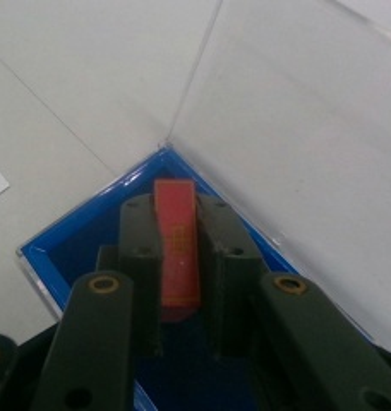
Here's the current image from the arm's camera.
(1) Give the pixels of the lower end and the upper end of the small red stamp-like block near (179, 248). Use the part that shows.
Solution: (183, 320) and (176, 179)
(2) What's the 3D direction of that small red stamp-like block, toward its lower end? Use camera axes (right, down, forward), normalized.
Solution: x=0.07, y=0.87, z=-0.50
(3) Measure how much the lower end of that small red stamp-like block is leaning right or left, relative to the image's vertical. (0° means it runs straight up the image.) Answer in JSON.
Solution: {"direction": "right", "degrees": 3}
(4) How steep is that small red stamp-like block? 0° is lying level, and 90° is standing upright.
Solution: 4°
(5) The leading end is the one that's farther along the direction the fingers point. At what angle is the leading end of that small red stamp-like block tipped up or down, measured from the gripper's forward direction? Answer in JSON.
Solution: {"direction": "up", "degrees": 42}
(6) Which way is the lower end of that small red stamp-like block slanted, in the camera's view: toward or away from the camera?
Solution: toward
